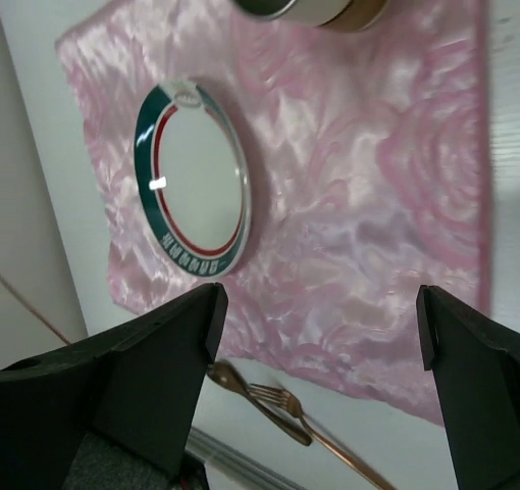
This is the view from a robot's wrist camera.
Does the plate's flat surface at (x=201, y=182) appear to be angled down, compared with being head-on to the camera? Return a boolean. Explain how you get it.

Normal (right, down, forward): [-0.74, 0.23, -0.64]
Result: True

